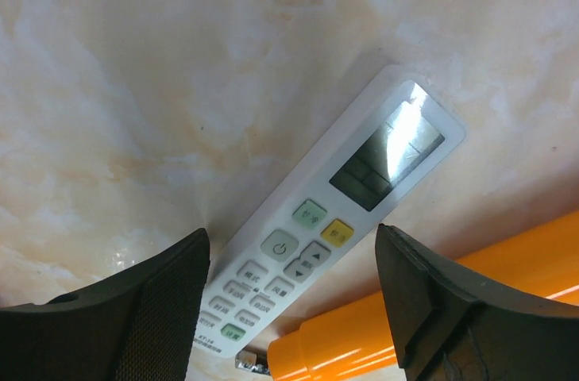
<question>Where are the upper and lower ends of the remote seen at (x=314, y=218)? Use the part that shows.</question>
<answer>(x=432, y=94) and (x=193, y=345)</answer>
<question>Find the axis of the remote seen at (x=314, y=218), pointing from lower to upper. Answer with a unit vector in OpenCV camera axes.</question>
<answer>(0.62, -0.70, -0.34)</answer>
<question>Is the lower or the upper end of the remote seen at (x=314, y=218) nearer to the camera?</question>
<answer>Upper</answer>
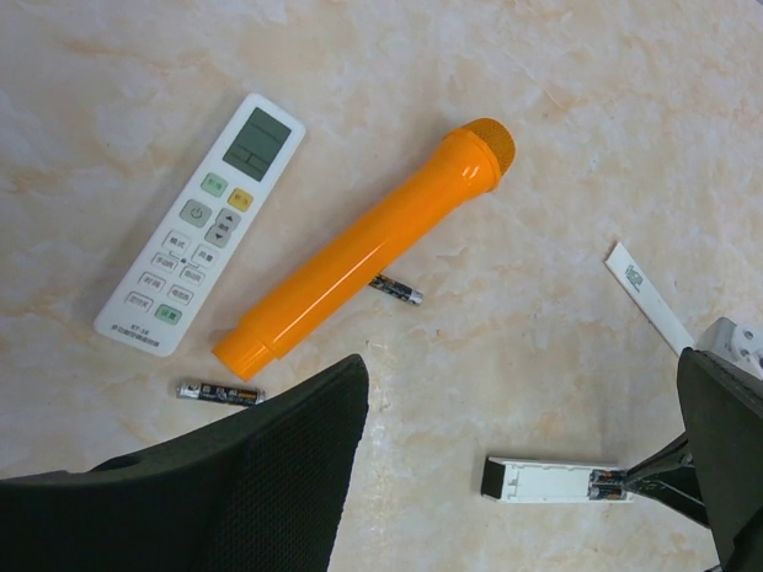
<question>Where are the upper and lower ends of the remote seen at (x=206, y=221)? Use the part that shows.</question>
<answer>(x=278, y=106) and (x=130, y=346)</answer>
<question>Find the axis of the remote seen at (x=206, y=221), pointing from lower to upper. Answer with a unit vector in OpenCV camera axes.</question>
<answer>(0.40, -0.88, 0.26)</answer>
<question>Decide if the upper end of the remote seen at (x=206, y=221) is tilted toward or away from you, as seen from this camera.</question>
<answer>Away</answer>
